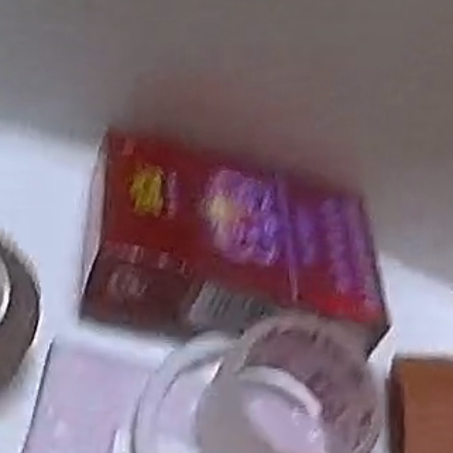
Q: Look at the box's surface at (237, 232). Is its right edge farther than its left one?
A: Yes
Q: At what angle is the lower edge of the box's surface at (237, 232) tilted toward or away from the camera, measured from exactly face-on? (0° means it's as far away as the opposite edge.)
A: 47 degrees toward the camera
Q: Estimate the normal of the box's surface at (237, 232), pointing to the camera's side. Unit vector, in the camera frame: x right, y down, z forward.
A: (0.35, -0.69, -0.64)
